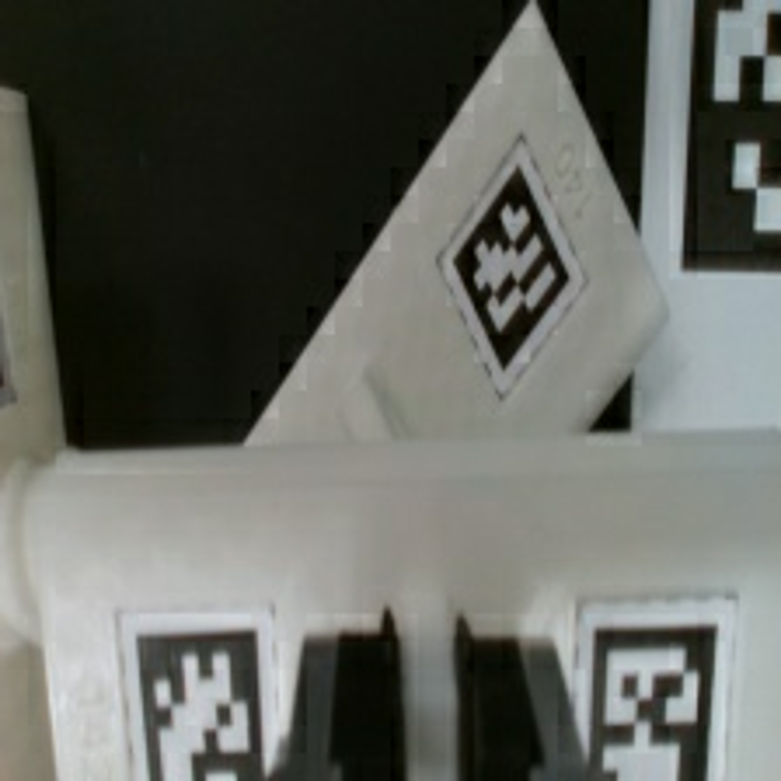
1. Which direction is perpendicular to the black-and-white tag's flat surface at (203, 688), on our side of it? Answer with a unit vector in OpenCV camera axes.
(-0.05, 0.19, -0.98)
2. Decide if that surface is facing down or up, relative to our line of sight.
down
